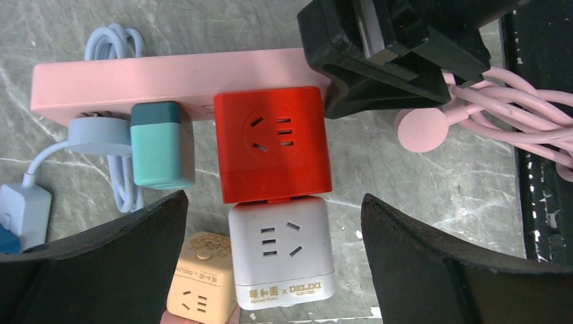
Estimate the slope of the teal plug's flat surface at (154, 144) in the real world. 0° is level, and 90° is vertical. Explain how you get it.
Normal (right, down, forward): x=0.10, y=-0.11, z=-0.99
Up: x=-0.18, y=0.14, z=-0.97
Result: 22°.
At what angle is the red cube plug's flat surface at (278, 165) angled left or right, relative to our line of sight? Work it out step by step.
Normal (right, down, forward): x=0.09, y=-0.13, z=-0.99
Result: 3° right.
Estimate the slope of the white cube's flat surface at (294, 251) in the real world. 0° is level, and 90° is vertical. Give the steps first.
Normal (right, down, forward): x=0.08, y=-0.07, z=-0.99
Up: x=-0.18, y=0.14, z=-0.97
Result: 19°.
